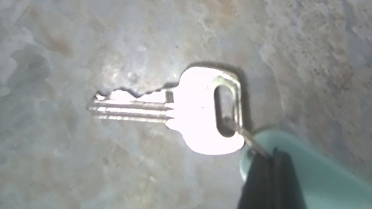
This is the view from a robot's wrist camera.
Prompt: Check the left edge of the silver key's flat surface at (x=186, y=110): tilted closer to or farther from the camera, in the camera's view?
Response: farther from the camera

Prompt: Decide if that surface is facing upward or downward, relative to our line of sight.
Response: downward

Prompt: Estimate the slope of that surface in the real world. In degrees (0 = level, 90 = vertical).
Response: 3°

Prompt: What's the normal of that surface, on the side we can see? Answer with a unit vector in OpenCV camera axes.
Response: x=-0.46, y=0.46, z=-0.76

